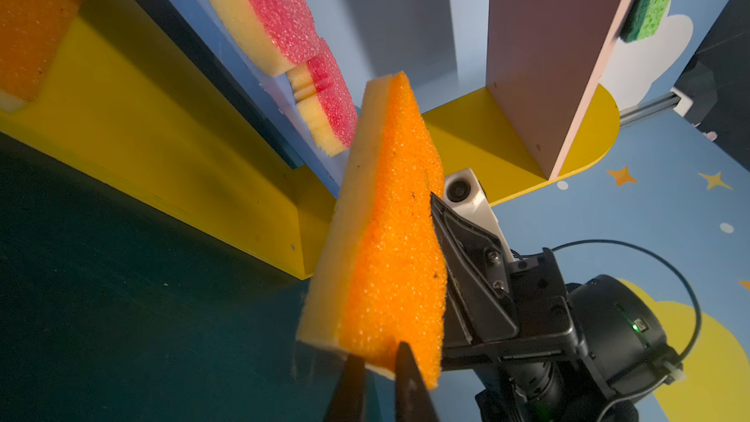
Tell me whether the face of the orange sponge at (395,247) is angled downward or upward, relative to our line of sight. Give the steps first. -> Normal (right, down, forward): (0.85, -0.14, -0.50)
Result: upward
